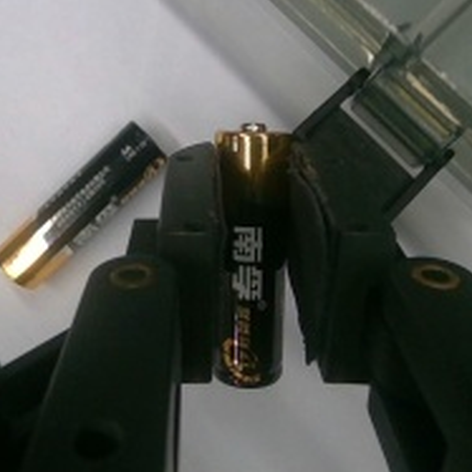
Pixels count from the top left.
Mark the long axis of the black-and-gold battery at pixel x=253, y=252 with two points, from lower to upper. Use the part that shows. x=250, y=387 and x=256, y=124
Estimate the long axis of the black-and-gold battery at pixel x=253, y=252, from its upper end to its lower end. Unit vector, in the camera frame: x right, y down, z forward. (-0.02, 0.97, 0.23)
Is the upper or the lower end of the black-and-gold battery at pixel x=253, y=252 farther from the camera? lower
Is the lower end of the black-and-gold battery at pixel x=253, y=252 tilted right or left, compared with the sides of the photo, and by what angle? left by 1 degree
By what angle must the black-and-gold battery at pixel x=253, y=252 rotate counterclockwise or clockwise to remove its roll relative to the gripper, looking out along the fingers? 0 degrees
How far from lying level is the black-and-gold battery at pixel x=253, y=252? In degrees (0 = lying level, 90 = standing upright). 12 degrees
